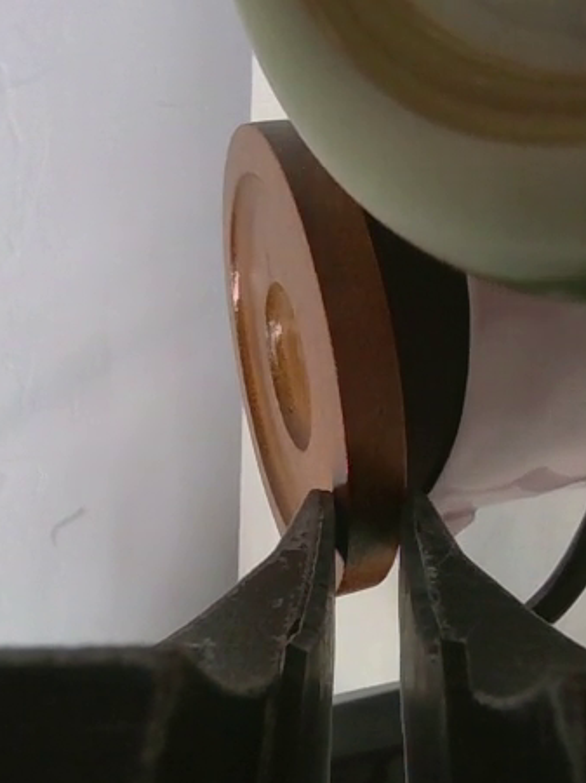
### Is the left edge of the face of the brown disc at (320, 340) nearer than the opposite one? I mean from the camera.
No.

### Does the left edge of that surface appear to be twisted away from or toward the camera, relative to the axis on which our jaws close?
Away.

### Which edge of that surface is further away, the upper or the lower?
Lower.

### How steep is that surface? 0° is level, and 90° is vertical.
12 degrees.

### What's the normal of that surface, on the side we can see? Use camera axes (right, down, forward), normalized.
[-0.96, 0.18, -0.21]

